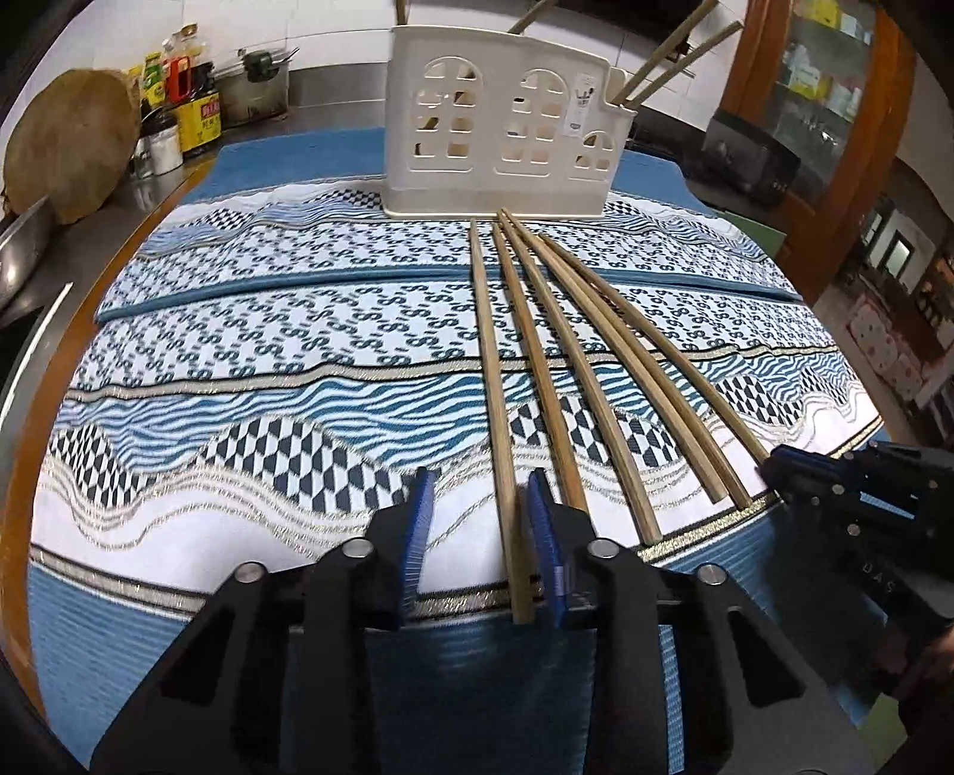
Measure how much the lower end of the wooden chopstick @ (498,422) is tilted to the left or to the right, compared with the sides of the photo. To the right by 7°.
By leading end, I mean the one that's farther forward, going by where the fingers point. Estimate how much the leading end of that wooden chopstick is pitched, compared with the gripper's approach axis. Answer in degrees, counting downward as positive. -38
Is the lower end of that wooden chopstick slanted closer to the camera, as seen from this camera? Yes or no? Yes.
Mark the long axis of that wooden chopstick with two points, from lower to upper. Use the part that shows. (522,624) and (471,219)
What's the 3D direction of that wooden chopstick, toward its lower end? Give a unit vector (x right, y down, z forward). [0.08, 0.81, -0.59]
